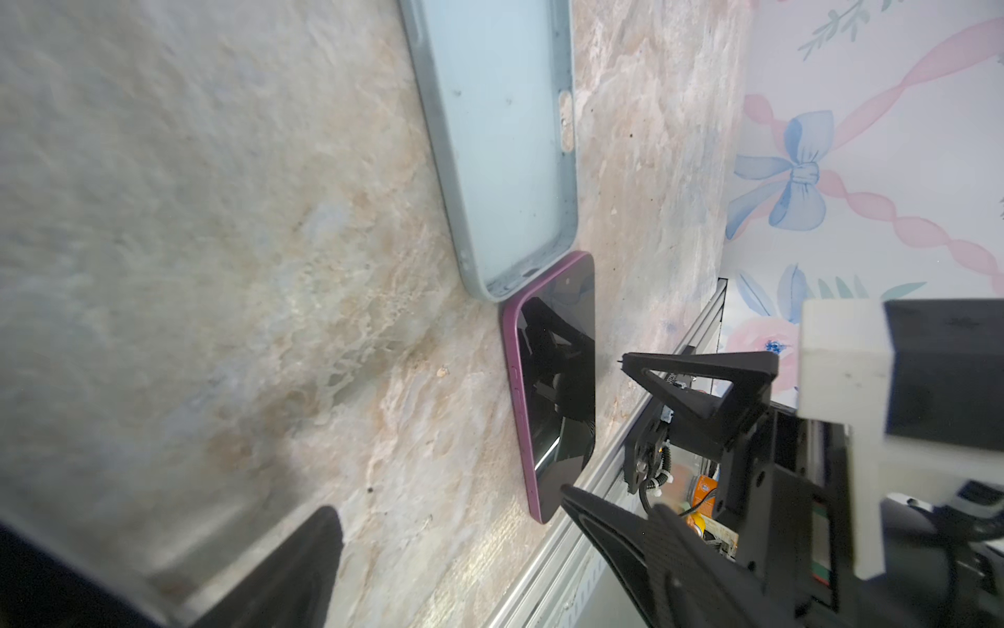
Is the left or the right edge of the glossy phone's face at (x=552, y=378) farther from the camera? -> Right
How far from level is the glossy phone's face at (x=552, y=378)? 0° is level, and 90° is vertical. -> 1°
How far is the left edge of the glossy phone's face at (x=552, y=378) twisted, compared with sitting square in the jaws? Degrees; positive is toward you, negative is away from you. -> 47
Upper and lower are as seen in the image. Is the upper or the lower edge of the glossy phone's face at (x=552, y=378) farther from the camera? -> Lower
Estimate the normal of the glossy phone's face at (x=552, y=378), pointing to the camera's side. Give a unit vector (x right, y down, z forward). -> (0.76, 0.19, -0.63)
